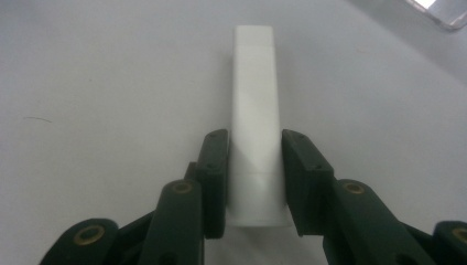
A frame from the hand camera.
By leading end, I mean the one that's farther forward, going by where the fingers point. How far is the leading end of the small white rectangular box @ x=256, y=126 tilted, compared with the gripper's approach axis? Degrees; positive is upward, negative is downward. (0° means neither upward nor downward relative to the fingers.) 52
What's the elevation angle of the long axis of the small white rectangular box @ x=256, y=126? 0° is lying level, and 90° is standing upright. 4°
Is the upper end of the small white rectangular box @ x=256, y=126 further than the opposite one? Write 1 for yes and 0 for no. 1
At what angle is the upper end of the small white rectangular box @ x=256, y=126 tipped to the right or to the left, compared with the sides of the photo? 1° left
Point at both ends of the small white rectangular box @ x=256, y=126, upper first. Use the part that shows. x=254, y=25 and x=257, y=227
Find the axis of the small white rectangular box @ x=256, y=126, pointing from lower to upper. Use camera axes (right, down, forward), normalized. x=0.02, y=-0.94, z=0.34
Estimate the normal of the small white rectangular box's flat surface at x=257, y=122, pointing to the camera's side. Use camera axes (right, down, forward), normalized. x=0.02, y=-0.34, z=-0.94
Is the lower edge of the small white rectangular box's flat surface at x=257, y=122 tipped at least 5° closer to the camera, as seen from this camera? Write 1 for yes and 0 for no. 1
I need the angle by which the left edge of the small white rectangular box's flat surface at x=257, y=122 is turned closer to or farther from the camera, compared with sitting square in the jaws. 1° closer
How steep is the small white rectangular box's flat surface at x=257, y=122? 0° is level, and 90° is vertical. 4°
